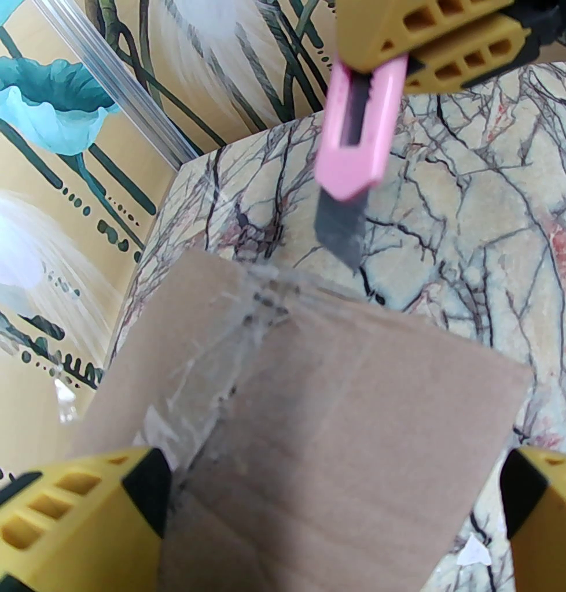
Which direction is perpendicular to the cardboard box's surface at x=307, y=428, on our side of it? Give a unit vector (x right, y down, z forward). (-0.42, -0.48, -0.77)
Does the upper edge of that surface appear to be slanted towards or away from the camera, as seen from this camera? away
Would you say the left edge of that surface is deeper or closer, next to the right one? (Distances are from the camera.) deeper
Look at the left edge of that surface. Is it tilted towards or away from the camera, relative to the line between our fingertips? away
